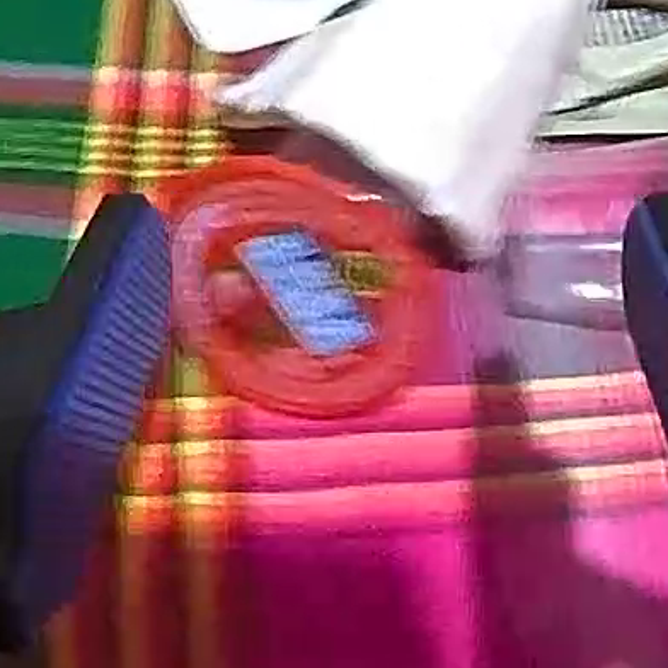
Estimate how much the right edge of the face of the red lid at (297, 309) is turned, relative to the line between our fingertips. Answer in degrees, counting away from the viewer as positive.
-7

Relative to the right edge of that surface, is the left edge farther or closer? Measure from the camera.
Farther.

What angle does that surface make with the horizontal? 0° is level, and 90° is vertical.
66 degrees.

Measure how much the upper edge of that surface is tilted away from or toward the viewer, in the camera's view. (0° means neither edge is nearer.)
Toward by 35 degrees.

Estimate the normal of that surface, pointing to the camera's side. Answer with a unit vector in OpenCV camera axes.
x=-0.17, y=0.58, z=-0.80

